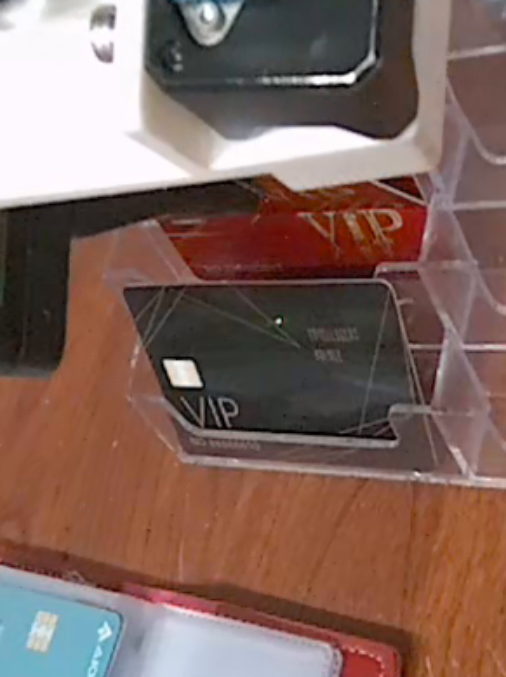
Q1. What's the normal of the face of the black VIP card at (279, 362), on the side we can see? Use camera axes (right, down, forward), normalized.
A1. [-0.49, 0.53, -0.69]

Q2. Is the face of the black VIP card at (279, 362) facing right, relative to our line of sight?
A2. no

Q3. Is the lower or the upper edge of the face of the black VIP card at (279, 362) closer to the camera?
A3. the upper edge

